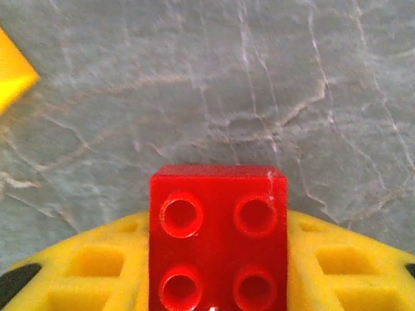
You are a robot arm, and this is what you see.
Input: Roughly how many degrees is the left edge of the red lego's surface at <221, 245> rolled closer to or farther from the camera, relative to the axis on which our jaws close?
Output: Farther from the camera by 2°
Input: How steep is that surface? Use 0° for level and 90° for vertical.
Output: 2°
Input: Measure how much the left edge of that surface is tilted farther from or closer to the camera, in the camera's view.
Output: Farther from the camera by 2°
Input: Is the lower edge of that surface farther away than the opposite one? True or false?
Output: True
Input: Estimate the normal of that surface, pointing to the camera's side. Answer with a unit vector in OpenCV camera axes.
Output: (-0.08, 0.10, -0.99)
